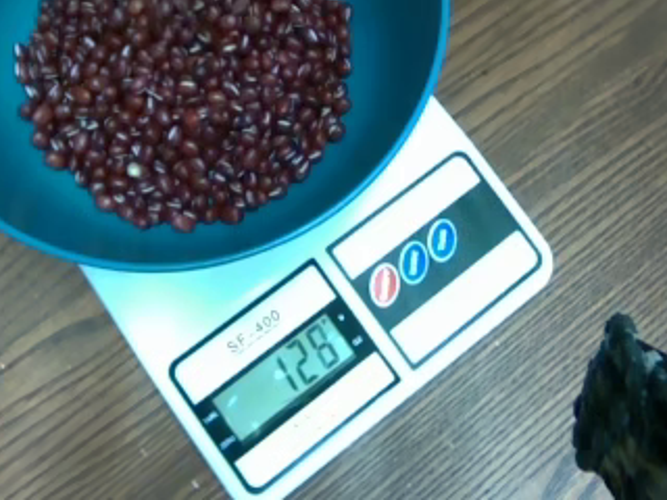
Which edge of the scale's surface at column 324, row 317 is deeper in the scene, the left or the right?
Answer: the right edge
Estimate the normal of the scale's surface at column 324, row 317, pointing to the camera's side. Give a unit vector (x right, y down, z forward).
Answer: (0.16, -0.01, -0.99)
